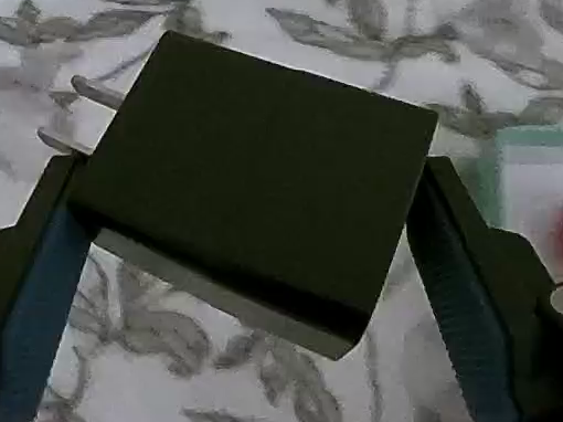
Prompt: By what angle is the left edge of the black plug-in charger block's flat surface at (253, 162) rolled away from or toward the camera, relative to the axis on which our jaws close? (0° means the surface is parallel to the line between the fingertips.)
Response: away by 2 degrees

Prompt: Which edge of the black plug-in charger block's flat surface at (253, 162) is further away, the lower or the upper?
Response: upper

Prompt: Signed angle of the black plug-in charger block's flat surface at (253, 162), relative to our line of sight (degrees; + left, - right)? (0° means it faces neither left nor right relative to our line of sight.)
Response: 0

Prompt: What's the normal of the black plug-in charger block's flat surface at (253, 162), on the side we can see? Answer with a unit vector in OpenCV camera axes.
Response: x=0.03, y=-0.30, z=-0.95

